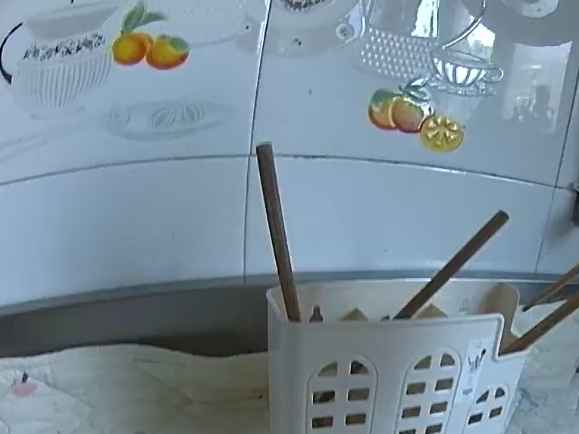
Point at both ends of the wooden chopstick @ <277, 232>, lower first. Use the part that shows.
<295, 322> and <262, 143>
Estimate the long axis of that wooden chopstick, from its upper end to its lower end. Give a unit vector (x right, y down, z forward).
(0.16, 0.88, 0.44)
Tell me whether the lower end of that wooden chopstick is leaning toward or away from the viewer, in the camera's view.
Away.
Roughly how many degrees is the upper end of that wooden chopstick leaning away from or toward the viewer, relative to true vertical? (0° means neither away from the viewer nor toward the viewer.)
15 deg toward.
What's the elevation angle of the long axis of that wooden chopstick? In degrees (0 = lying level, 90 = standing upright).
71 deg.
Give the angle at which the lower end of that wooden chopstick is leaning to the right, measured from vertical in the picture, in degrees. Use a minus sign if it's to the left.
10
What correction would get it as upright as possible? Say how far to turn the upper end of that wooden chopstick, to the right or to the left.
Turn it 12 deg right.
